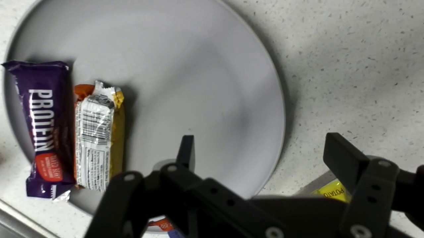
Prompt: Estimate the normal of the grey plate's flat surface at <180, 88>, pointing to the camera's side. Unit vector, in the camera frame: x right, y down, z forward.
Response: [-0.08, 0.39, -0.92]

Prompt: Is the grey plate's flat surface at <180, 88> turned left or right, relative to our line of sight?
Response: Left

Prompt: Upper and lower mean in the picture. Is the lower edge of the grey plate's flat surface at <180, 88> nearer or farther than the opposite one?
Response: Farther

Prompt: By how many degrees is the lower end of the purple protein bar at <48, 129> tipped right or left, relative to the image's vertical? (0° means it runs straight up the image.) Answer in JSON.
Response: {"direction": "right", "degrees": 6}

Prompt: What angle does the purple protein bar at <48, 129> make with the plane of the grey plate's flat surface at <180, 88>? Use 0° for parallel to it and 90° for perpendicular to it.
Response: 7°

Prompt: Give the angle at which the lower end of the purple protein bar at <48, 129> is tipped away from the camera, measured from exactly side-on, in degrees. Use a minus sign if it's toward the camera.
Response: 20

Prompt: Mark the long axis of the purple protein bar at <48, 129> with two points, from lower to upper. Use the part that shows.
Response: <55, 198> and <41, 60>

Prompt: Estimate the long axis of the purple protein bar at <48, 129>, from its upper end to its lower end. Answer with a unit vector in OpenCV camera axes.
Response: [-0.08, 0.96, 0.28]

